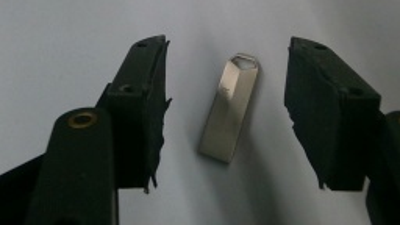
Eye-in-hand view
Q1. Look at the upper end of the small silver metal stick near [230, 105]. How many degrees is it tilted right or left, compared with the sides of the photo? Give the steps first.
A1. Ends: upper [247, 54]; lower [212, 158]
Result: 19° right.

